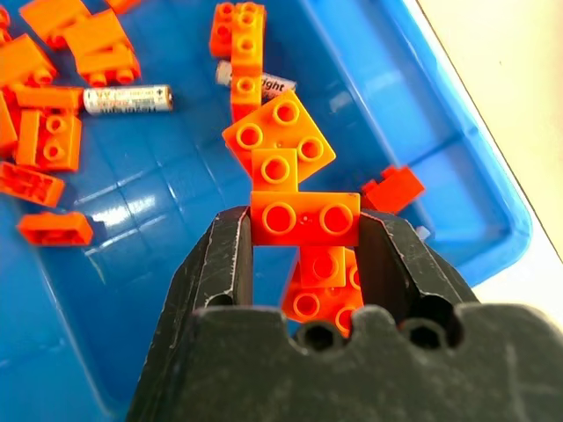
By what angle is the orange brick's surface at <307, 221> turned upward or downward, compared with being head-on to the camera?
2° downward
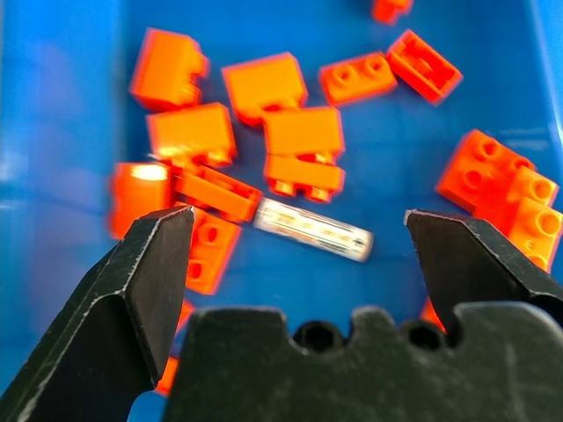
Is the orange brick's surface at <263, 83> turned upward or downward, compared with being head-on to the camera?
upward
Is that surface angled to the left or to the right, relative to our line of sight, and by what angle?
1° to the right
